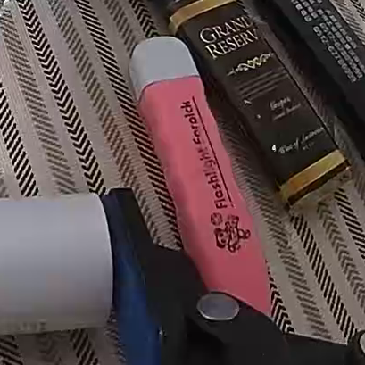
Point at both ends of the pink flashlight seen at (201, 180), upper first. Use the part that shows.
(148, 39) and (246, 323)
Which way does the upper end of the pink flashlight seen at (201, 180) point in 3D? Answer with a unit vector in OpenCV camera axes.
x=-0.32, y=-0.91, z=0.26
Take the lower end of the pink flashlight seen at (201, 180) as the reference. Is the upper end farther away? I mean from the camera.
yes
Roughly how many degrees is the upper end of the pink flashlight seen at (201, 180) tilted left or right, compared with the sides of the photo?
19° left
